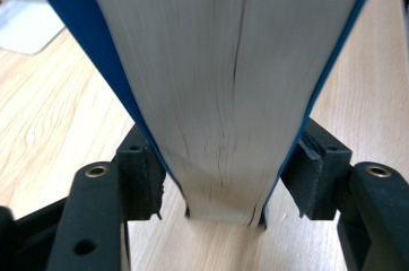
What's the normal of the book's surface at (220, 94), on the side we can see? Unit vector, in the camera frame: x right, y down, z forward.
x=-0.09, y=0.76, z=-0.64
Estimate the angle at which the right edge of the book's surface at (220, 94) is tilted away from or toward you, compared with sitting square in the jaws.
Toward by 5°
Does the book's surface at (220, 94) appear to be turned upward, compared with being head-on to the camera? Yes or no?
No
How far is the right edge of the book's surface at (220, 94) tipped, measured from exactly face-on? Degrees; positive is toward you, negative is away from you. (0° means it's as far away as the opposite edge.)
3
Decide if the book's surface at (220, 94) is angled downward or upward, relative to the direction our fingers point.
Down
